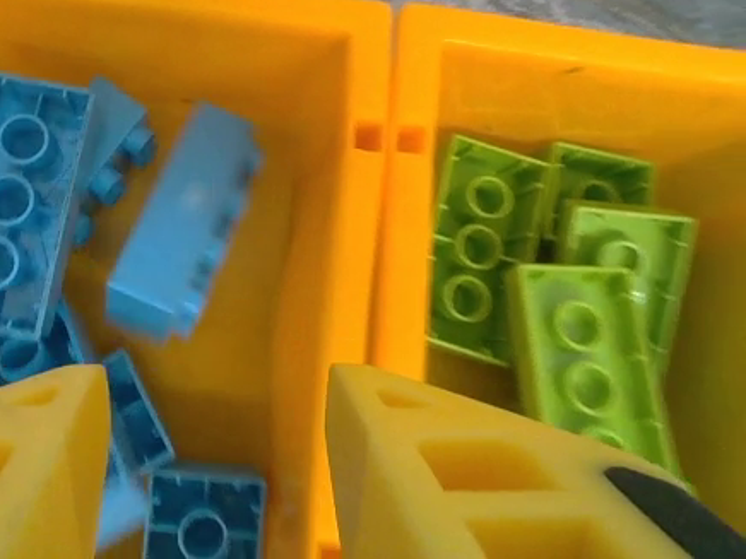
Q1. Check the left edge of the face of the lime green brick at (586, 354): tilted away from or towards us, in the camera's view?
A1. towards us

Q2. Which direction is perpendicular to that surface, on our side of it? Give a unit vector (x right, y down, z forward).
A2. x=0.26, y=-0.16, z=-0.95

